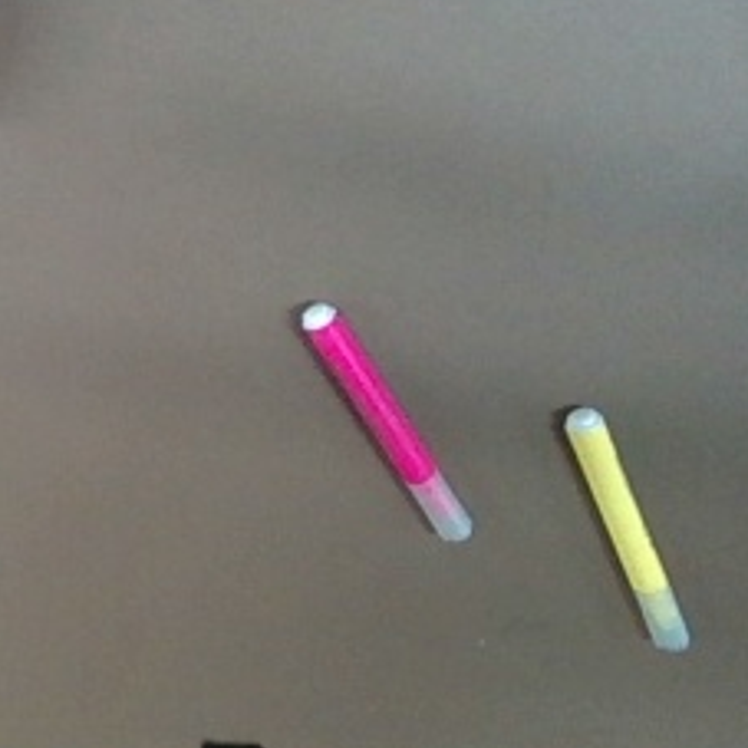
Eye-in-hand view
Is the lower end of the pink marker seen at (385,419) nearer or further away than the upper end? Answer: further away
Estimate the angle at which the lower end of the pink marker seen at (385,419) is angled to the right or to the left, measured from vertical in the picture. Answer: right by 33 degrees
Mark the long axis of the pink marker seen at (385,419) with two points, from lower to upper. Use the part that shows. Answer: (463,539) and (310,305)
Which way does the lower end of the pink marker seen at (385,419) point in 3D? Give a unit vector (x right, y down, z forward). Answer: x=0.47, y=0.76, z=0.45
